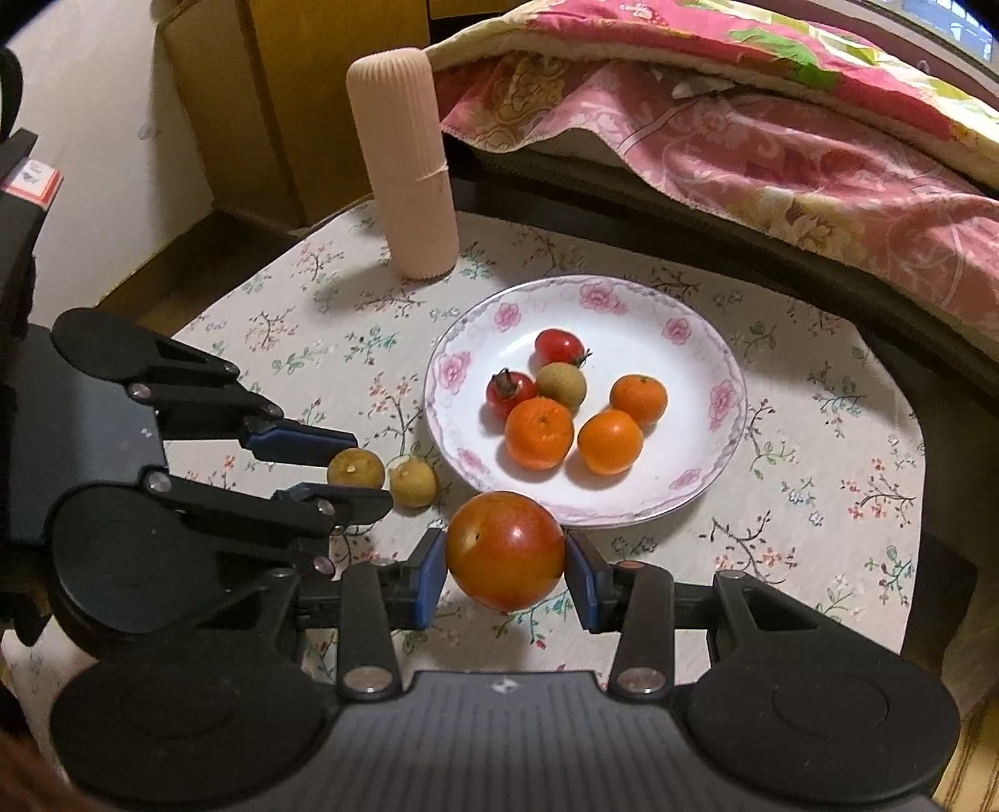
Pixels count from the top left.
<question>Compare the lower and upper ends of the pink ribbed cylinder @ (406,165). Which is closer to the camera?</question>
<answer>upper</answer>
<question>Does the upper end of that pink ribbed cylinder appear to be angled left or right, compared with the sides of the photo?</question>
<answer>left</answer>
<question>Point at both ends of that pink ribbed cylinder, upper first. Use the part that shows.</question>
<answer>(384,51) and (431,281)</answer>
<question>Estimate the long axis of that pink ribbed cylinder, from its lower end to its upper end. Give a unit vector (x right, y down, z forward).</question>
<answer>x=-0.07, y=-0.60, z=-0.80</answer>
